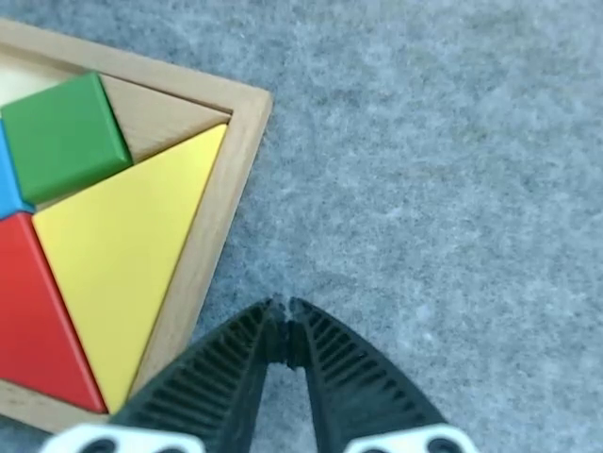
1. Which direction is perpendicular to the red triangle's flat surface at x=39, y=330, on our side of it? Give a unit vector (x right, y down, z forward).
x=-0.06, y=-0.16, z=-0.98
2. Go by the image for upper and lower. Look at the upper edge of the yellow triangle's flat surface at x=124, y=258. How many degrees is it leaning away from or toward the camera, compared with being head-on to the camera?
away by 8 degrees
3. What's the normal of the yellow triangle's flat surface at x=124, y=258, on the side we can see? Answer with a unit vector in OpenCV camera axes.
x=-0.02, y=-0.19, z=-0.98
